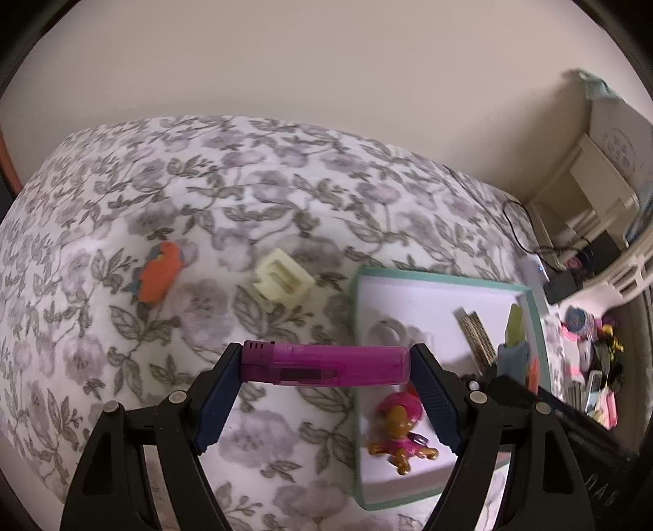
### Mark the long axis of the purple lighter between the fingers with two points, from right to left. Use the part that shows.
(409,366) and (240,361)

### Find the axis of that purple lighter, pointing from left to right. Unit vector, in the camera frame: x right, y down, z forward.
(1.00, 0.06, 0.05)

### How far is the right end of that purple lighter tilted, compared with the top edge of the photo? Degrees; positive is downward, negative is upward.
2

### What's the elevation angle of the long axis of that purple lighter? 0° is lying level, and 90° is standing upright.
7°

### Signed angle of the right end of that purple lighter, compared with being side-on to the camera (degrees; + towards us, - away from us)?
-4

